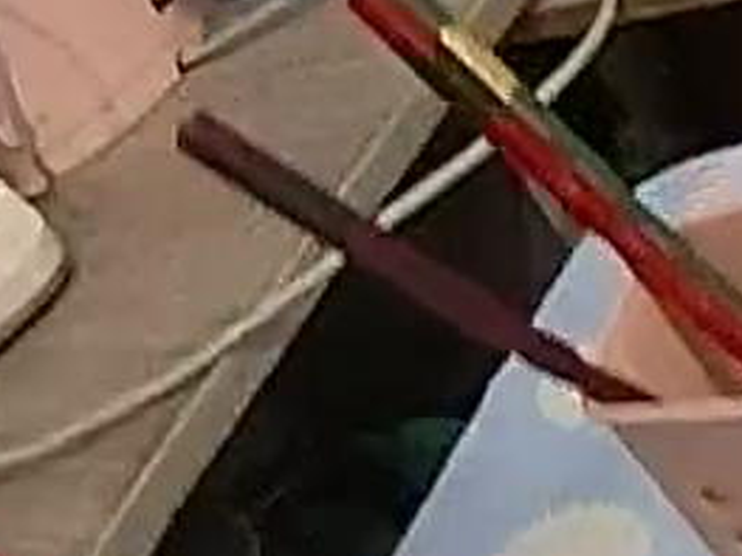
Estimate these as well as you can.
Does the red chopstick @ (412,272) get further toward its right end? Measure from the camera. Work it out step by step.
Ends: right (646,413); left (184,123)
Axis, left to right (right, down, forward): (0.81, 0.48, 0.32)
Result: yes

